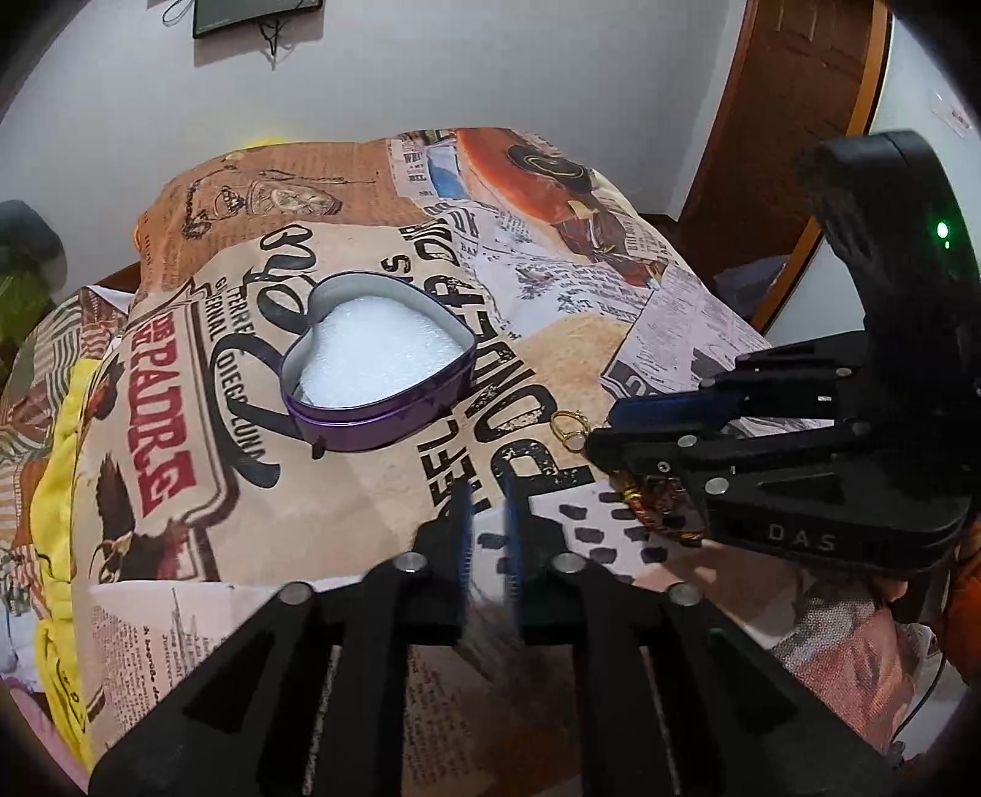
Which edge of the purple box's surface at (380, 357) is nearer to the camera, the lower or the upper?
Lower.
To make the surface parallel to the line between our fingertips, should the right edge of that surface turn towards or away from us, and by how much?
Turn it 6° towards us.
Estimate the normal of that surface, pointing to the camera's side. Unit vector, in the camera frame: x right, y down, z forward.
(0.12, -0.59, -0.80)
